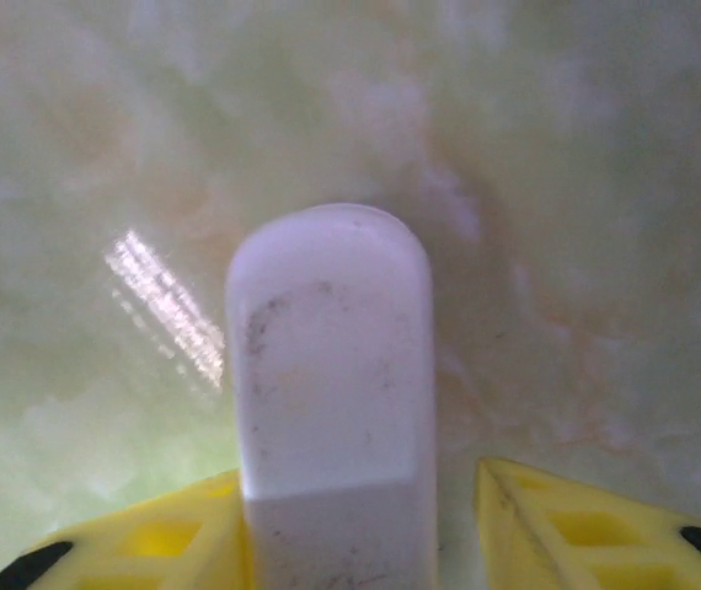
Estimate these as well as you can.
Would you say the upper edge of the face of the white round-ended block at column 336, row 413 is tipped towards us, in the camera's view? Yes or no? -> yes
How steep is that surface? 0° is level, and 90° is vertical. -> 8°
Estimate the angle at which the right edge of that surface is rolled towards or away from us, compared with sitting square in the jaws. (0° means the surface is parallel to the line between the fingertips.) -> 4° away
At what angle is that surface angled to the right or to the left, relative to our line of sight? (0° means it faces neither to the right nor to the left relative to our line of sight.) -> 1° right
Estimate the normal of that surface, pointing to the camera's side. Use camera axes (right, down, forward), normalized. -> x=0.04, y=0.13, z=-0.99
